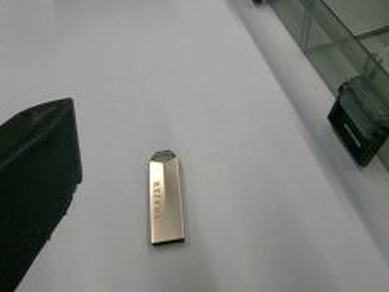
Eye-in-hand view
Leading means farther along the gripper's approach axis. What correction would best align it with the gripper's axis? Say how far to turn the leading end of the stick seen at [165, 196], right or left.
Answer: turn it right by 9 degrees
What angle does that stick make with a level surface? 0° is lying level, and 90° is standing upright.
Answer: 4 degrees
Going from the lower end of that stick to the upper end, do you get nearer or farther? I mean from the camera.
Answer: farther
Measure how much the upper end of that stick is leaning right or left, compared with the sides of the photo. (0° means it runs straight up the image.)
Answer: left by 2 degrees
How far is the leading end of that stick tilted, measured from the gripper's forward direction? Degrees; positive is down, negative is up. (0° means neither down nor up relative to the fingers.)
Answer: -35
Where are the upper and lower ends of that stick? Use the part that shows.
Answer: [163, 151] and [167, 244]
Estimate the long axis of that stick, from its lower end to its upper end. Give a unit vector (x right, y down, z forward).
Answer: (-0.09, -0.88, 0.47)
